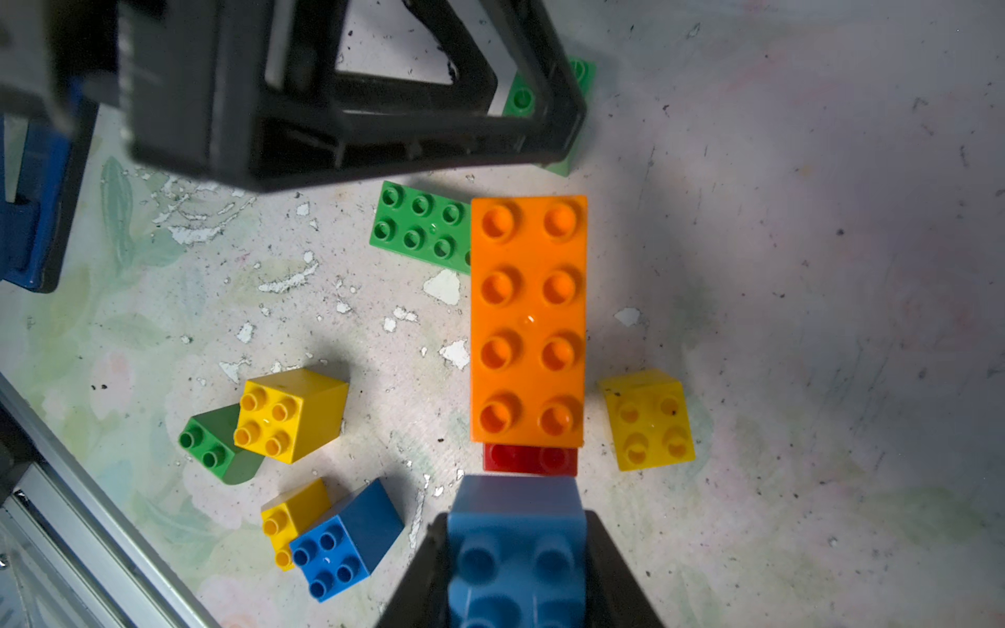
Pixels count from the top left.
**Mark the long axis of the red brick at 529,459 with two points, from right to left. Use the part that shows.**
578,465 and 482,454

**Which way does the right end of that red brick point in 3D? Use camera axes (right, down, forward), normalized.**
(0.99, 0.11, 0.01)

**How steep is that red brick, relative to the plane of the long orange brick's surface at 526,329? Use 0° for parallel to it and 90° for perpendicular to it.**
5 deg

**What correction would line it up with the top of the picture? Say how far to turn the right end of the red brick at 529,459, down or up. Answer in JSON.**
{"turn": "up", "degrees": 7}

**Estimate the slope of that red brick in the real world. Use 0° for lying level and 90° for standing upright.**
8 deg

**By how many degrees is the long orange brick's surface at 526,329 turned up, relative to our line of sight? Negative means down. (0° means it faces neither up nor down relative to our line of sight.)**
-3

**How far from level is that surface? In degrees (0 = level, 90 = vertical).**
3 deg

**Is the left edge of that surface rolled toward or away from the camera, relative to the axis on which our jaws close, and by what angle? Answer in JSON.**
{"direction": "away", "degrees": 4}

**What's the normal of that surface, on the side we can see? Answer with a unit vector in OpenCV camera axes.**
(-0.08, 0.02, -1.00)

